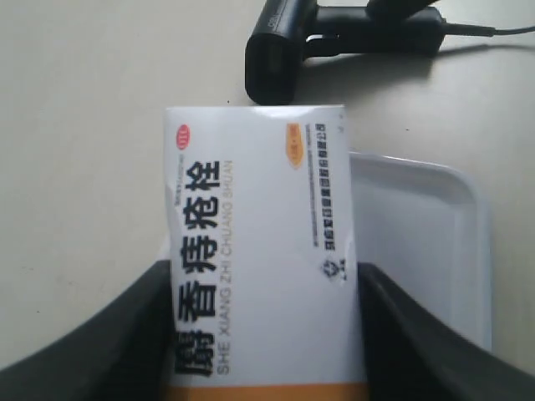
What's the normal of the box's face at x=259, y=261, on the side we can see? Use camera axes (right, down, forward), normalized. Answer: [0.04, -0.33, -0.94]
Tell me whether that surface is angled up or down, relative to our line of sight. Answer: Up.
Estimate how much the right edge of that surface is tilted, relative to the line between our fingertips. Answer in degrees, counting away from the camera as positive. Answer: 2
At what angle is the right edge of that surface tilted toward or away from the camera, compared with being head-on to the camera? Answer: Away by 1°.
